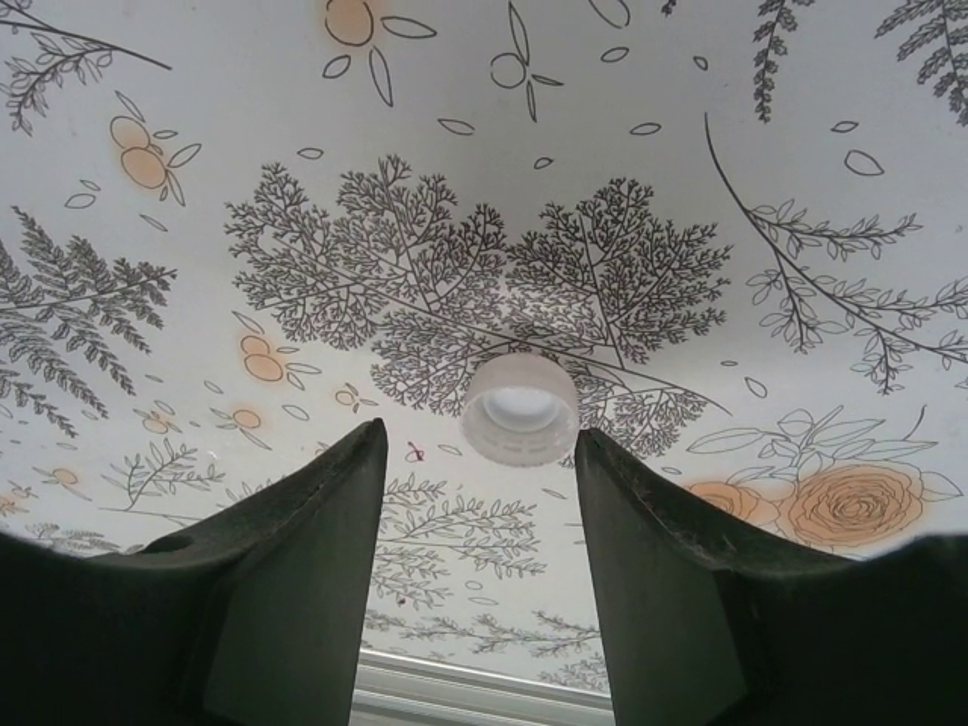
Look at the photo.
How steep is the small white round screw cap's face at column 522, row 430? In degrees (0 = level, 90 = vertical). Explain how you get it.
Normal (right, down, forward): [0.03, 0.01, -1.00]
Up: [-0.12, 0.62, -0.78]
Result: 39°
